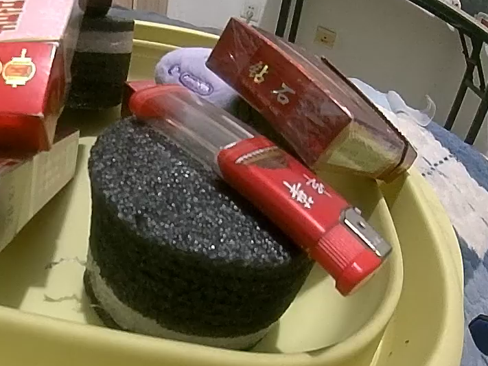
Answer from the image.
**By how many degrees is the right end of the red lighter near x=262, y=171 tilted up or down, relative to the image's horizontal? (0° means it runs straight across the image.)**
38 deg down

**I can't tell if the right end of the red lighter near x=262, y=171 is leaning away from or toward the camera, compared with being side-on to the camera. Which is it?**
toward the camera

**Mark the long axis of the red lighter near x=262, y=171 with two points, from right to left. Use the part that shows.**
x=373, y=273 and x=137, y=85

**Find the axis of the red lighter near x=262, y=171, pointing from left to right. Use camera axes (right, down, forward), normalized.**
x=0.75, y=0.59, z=-0.30

